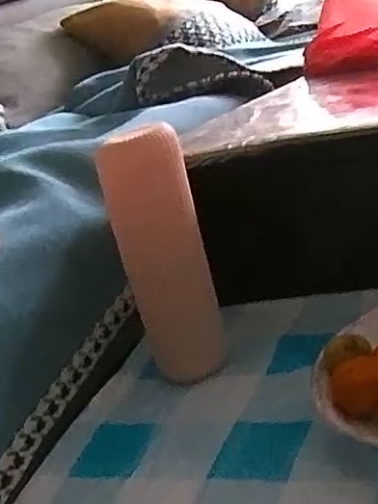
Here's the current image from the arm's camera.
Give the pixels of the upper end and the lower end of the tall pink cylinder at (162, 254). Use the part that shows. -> (133, 126) and (198, 382)
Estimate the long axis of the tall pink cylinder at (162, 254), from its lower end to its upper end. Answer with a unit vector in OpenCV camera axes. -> (-0.25, -0.92, -0.31)
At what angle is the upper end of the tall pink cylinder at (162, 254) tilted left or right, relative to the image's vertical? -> 14 degrees left
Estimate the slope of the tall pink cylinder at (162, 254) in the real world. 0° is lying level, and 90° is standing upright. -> 86 degrees
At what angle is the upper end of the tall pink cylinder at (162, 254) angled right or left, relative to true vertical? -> 4 degrees right
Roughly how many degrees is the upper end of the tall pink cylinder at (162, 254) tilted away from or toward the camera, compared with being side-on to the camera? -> 18 degrees toward
